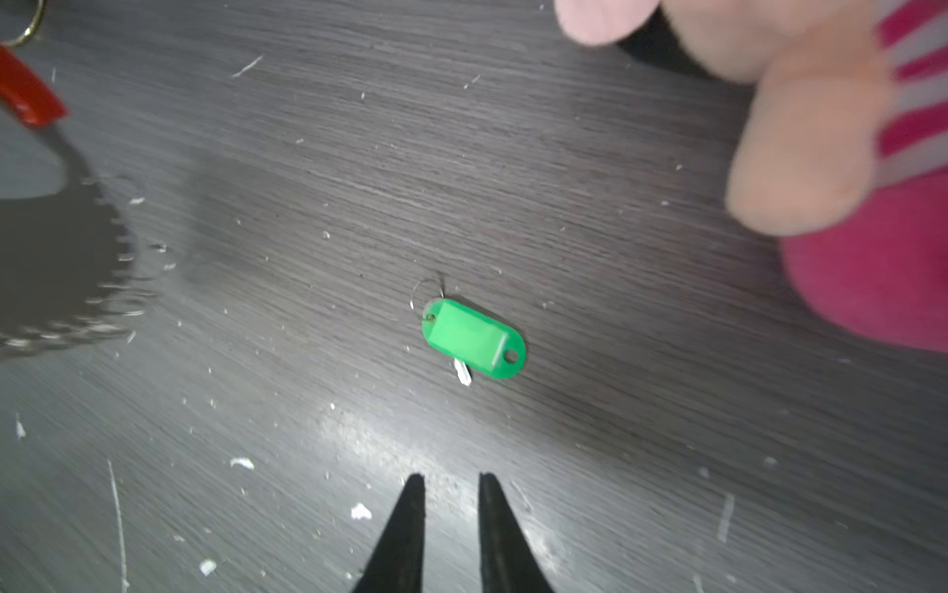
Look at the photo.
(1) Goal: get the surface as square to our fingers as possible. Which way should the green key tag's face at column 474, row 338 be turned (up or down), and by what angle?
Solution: Turn it 30 deg down.
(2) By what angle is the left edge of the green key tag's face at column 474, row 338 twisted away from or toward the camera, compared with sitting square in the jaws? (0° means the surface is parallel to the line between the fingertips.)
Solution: 13 deg away.
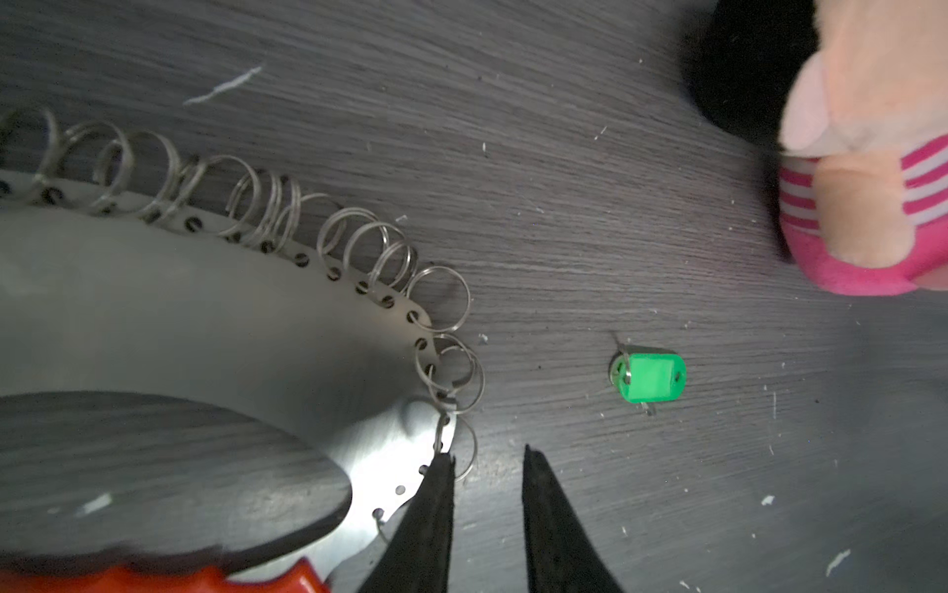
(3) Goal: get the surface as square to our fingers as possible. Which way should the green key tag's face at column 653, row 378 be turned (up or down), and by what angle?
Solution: Turn it 25 deg down.
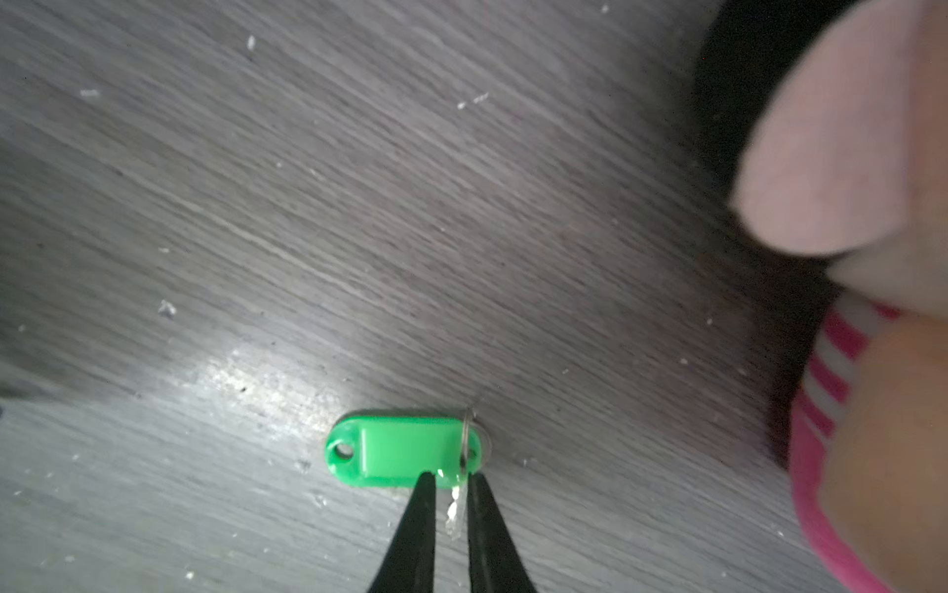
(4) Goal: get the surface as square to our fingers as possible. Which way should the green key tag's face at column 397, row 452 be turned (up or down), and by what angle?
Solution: Turn it 19 deg down.
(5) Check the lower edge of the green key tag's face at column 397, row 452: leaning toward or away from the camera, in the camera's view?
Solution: Away.
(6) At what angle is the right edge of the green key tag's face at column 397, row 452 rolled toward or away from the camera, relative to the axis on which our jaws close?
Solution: 2 deg away.
